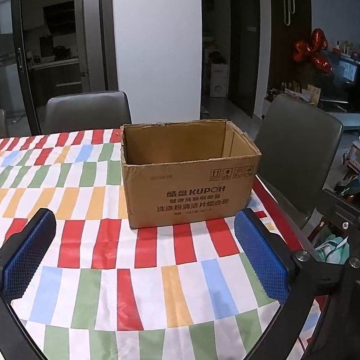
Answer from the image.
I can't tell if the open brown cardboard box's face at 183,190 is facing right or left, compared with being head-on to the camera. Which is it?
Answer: Right.
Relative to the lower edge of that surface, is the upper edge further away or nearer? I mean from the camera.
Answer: Nearer.
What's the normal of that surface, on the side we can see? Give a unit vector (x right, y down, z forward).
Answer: [0.20, 0.64, -0.74]
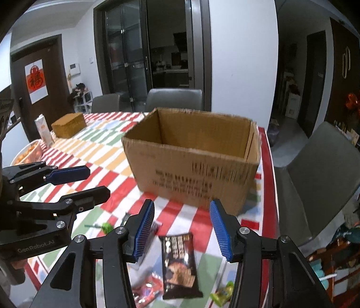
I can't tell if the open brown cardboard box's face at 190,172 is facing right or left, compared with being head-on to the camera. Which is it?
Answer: Left.
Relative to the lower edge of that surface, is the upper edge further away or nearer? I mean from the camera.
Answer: Nearer.
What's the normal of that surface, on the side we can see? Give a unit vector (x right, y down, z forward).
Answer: [-0.37, 0.60, -0.71]
